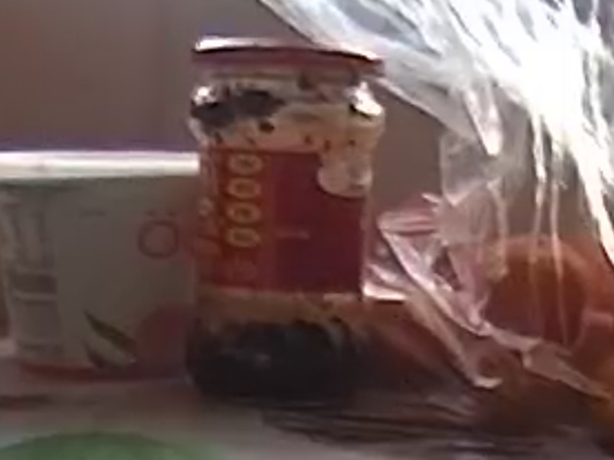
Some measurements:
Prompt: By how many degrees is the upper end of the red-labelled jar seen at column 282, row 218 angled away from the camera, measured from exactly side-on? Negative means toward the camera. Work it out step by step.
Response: Ends: upper column 289, row 39; lower column 274, row 400
Axis, lower to upper (right, down, forward): [0.06, -0.99, -0.09]
Result: -5

